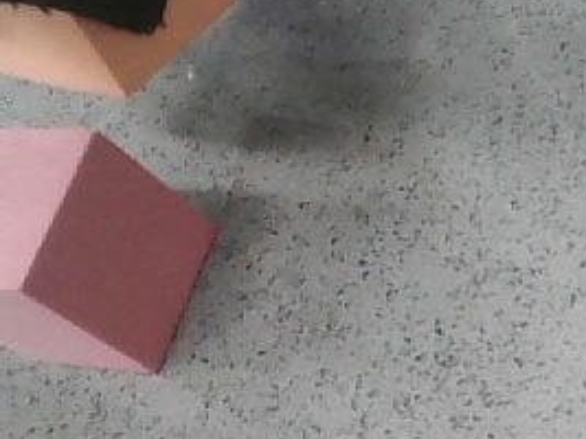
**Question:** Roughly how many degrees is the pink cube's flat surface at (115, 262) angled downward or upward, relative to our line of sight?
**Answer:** 3° down

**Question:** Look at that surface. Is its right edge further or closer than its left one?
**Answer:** further

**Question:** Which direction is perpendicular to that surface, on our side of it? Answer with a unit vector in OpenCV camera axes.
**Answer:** [0.76, 0.03, -0.65]

